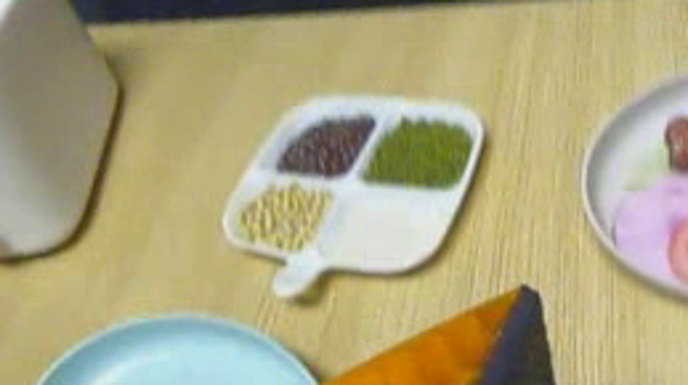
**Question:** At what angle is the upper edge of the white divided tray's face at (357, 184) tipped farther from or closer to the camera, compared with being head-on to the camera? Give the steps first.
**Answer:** Normal (right, down, forward): (-0.32, -0.67, -0.67)
Result: farther from the camera by 45°

